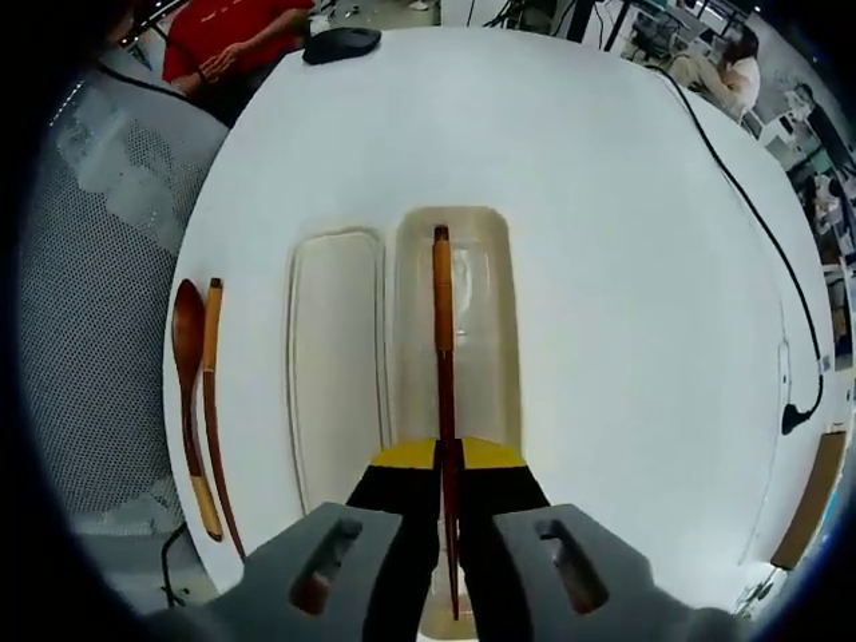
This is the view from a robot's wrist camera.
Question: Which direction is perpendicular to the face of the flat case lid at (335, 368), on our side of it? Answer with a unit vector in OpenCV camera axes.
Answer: [-0.06, -0.20, -0.98]

